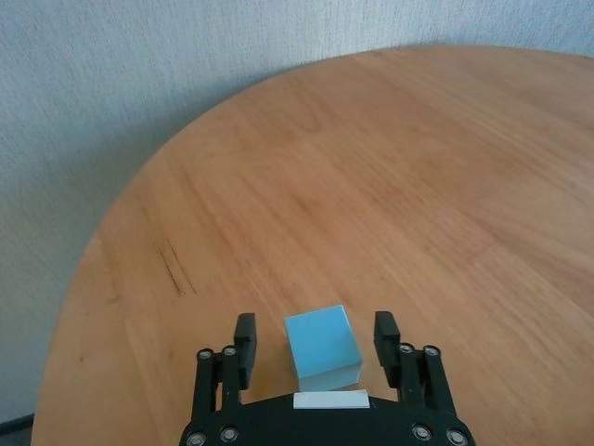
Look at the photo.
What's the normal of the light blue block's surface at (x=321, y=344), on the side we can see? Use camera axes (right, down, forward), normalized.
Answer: [-0.04, -0.64, -0.77]
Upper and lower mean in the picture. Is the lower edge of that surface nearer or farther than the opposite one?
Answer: nearer
